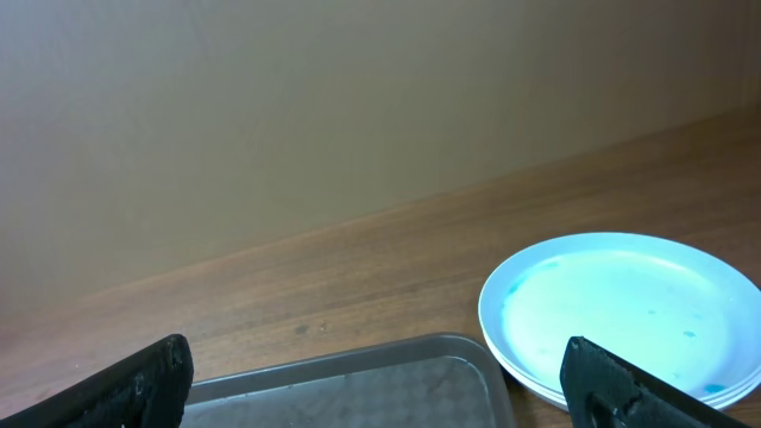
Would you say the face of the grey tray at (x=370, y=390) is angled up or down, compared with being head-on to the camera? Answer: up
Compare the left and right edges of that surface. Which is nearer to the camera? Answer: the right edge
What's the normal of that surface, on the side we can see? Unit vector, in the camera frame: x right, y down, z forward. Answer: [-0.31, -0.86, -0.42]
